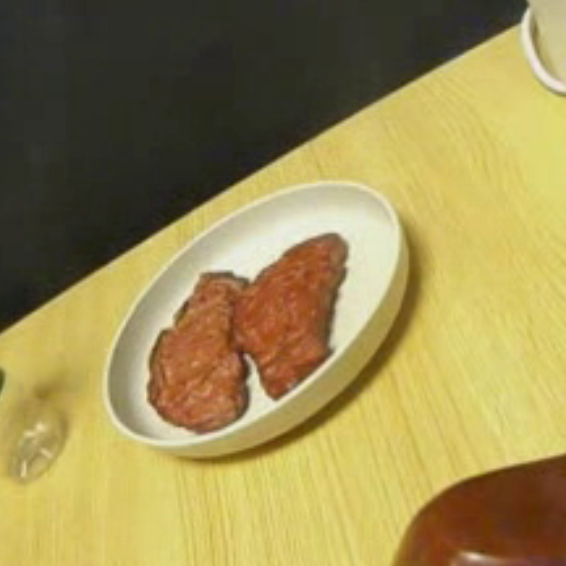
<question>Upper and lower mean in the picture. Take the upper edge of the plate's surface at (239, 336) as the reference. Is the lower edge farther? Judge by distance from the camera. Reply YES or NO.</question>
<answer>NO</answer>
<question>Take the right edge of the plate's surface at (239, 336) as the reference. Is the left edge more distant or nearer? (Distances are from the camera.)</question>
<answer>more distant</answer>
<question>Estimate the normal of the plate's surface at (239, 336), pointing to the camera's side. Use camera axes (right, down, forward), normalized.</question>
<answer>(-0.57, -0.61, -0.55)</answer>
